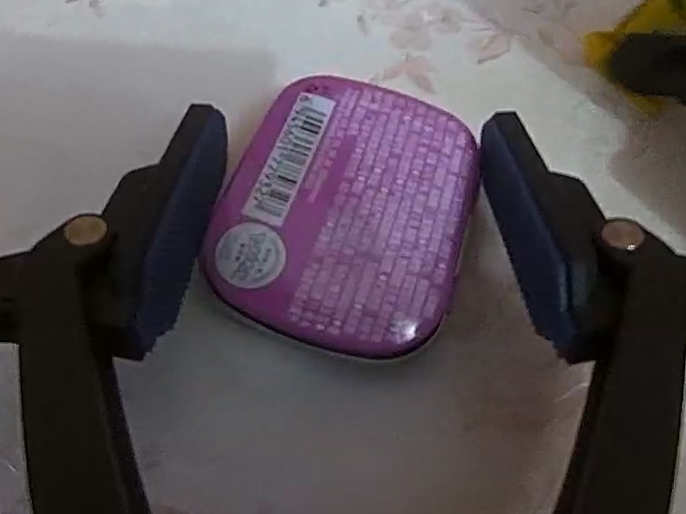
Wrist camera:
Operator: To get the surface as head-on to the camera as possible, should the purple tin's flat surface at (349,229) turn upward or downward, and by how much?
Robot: turn it down by 20°
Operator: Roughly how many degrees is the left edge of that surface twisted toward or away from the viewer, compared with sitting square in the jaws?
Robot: toward by 3°
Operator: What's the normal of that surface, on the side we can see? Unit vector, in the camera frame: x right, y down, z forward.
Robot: x=0.06, y=-0.30, z=-0.95
